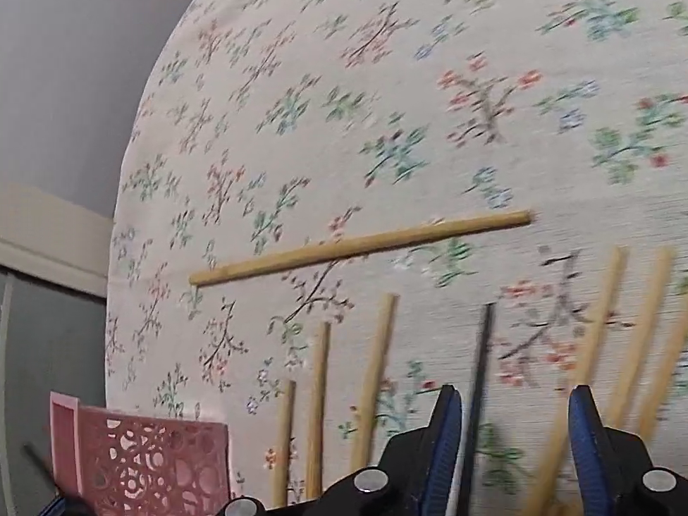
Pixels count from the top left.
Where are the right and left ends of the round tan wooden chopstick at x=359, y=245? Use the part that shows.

x=533, y=216 and x=189, y=283

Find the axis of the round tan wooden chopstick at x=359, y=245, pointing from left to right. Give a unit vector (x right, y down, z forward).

[0.78, -0.13, -0.62]

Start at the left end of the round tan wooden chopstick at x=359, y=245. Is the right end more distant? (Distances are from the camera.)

no

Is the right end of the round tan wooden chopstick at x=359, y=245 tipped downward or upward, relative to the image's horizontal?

up

